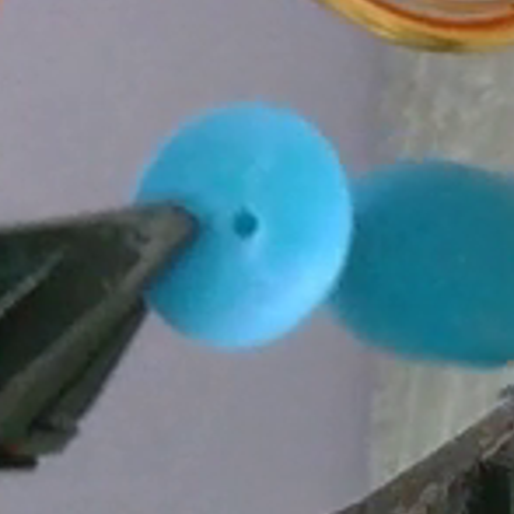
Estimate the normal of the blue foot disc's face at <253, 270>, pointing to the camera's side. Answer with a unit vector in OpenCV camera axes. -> (-0.55, -0.11, -0.83)
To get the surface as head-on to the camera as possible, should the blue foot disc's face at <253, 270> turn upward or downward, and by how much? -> turn it 7 degrees downward
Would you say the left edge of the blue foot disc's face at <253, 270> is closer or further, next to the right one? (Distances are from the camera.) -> further
